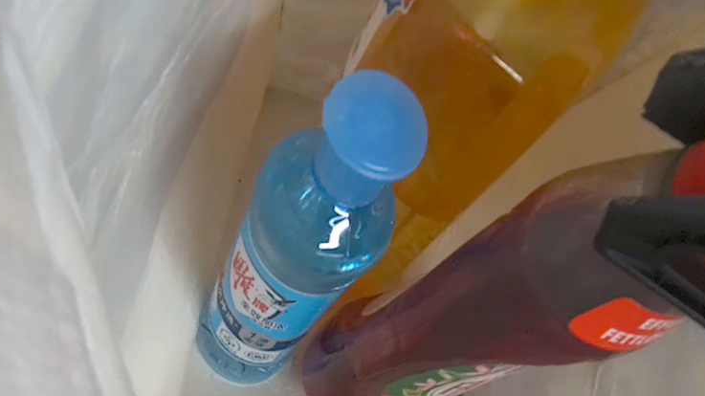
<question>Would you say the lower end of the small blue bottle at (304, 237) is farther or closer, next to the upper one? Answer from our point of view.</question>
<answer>farther</answer>
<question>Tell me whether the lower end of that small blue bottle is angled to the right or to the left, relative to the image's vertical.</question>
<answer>left</answer>
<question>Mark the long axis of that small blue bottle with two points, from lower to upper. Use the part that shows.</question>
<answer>(220, 375) and (399, 81)</answer>
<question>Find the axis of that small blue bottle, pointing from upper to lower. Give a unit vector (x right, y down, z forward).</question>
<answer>[-0.43, 0.58, 0.69]</answer>
